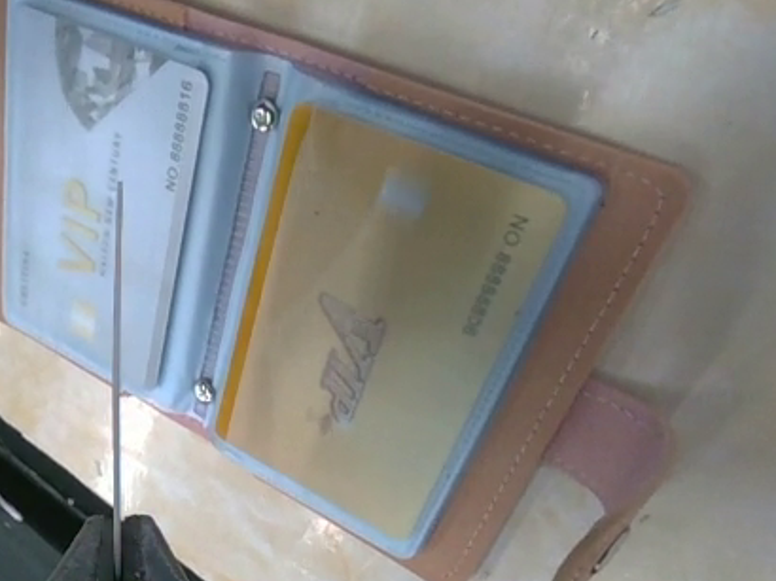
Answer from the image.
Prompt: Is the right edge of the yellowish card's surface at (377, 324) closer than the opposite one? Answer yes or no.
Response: yes

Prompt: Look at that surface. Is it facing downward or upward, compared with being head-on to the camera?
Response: down

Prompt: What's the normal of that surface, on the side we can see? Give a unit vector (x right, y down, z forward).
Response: (-0.38, 0.31, -0.87)

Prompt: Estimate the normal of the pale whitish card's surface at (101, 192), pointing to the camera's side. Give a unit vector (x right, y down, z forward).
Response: (-0.37, 0.35, -0.86)

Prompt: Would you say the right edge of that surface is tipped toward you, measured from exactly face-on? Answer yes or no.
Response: yes

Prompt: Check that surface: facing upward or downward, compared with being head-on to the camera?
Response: down

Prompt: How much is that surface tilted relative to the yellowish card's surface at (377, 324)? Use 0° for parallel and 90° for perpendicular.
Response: 2 degrees

